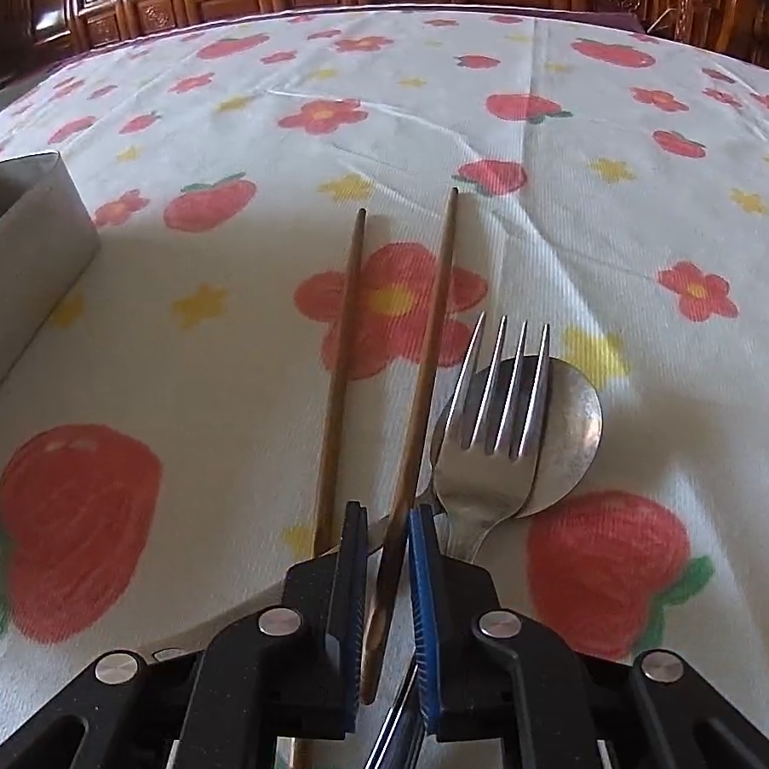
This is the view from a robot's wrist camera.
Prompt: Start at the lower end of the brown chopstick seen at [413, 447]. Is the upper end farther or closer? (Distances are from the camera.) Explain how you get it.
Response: Ends: upper [457, 189]; lower [362, 703]
Axis, lower to upper (right, down, forward): (0.18, -0.77, 0.62)
Result: farther

